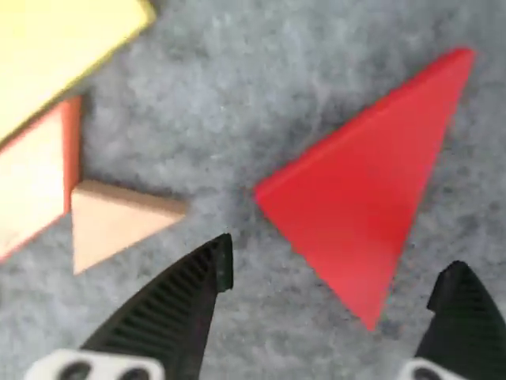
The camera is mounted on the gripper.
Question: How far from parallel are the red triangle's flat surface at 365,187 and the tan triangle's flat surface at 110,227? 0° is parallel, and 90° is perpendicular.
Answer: 4°.

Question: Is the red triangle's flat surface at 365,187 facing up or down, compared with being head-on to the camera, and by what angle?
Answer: 24° down.

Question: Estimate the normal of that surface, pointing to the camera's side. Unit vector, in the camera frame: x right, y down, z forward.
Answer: [-0.05, 0.41, -0.91]

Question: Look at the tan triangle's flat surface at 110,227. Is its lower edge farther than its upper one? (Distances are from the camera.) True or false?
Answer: True.

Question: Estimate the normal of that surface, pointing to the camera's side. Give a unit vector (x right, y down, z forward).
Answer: [-0.06, 0.47, -0.88]

